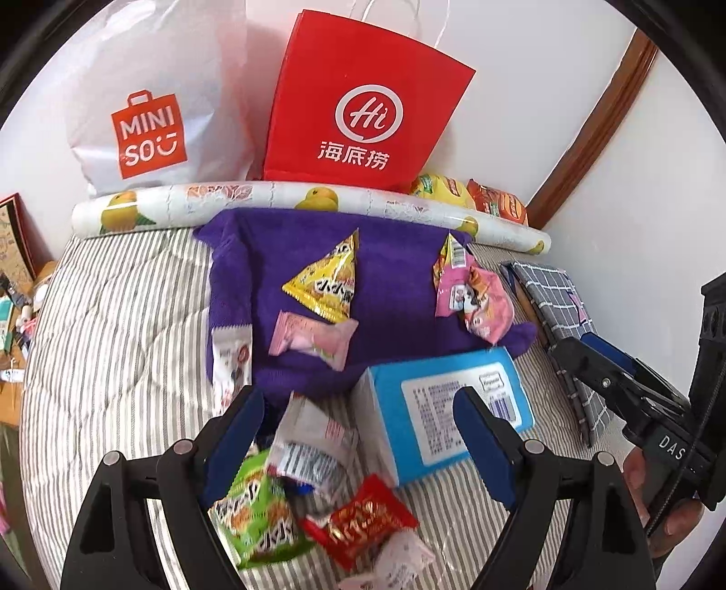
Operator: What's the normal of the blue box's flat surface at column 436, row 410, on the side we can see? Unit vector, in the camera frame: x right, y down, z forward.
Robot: (0.31, -0.60, -0.74)
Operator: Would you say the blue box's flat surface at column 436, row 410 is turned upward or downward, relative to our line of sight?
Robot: Upward.
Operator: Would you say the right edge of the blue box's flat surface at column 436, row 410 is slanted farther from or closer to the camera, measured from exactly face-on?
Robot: Farther from the camera.
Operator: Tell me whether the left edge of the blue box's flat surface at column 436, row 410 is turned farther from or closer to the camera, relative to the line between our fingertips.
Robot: Closer to the camera.
